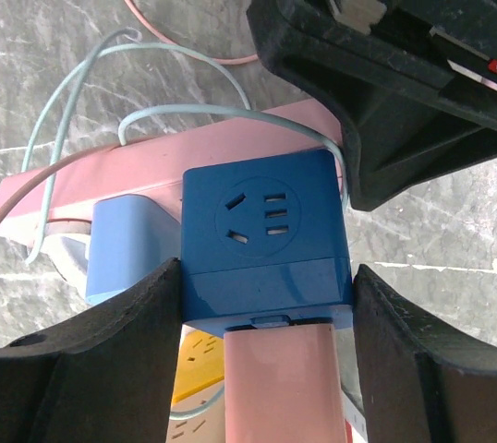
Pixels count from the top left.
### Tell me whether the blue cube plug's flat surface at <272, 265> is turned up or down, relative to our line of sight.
up

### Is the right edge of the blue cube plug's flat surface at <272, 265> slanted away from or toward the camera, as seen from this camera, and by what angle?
10° toward

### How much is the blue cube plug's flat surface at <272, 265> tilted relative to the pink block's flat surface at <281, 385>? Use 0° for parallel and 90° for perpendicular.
14°

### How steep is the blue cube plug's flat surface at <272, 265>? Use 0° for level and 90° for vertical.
44°

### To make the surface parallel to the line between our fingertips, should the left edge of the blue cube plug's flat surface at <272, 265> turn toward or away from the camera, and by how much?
turn it 7° toward the camera

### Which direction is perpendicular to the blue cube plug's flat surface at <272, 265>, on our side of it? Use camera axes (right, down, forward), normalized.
x=-0.22, y=-0.37, z=-0.90

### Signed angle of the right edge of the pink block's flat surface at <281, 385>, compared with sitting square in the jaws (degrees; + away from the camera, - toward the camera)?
-3

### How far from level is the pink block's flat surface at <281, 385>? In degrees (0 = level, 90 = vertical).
31°

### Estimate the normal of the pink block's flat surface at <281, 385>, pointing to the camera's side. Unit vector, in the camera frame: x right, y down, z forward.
x=-0.15, y=-0.14, z=-0.98

